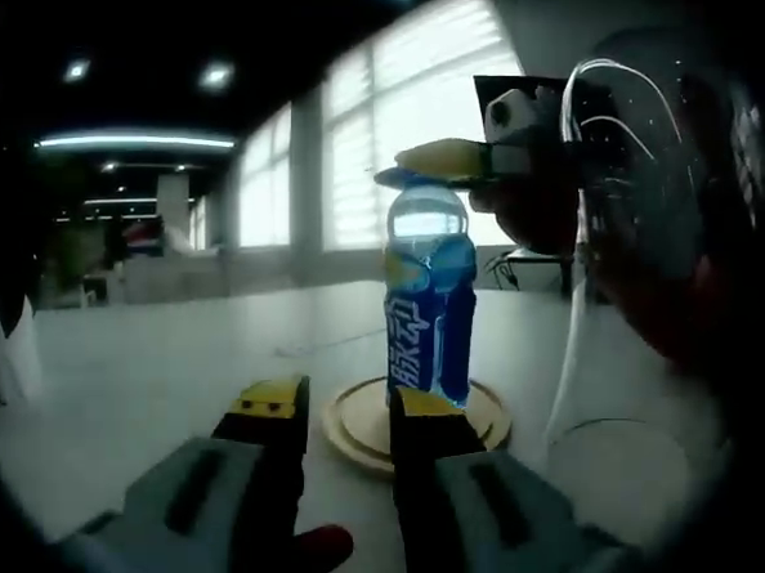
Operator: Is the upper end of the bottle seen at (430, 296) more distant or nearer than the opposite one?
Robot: Nearer
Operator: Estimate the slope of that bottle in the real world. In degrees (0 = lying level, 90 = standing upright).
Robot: 88 deg
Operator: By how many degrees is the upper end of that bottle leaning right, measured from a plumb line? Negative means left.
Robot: -2
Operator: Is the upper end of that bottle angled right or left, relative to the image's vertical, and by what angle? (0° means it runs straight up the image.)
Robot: Left by 2 deg
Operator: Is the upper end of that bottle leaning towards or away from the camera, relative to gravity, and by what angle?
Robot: 0 deg
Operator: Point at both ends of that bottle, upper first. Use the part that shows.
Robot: (423, 184) and (430, 409)
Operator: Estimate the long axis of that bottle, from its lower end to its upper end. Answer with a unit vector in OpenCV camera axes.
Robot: x=-0.06, y=-0.99, z=-0.12
